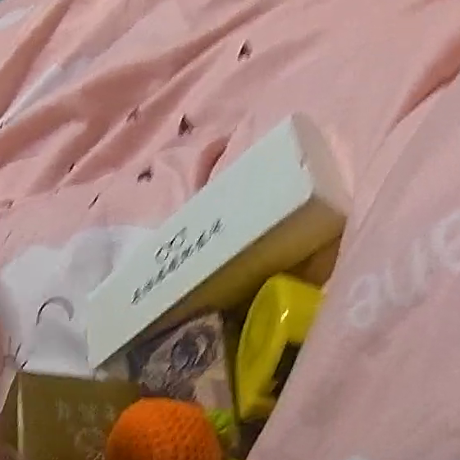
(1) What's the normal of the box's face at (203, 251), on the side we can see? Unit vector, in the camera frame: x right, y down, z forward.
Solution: [-0.73, -0.35, -0.59]
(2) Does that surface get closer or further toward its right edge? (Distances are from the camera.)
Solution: Closer
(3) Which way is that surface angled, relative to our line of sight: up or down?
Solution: Up
